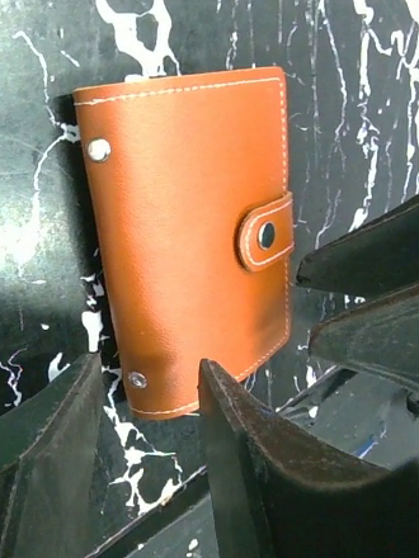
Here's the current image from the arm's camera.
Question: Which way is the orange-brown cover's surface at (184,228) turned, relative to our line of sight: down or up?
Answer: down

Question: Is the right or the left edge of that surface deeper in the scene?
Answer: the right edge

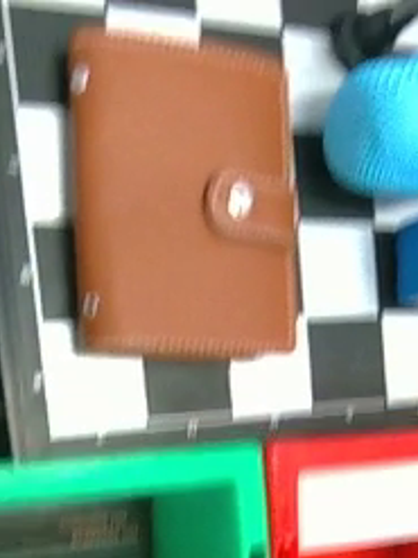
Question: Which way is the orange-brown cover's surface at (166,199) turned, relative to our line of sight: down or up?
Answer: up

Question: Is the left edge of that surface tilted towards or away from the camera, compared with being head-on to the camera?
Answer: towards the camera

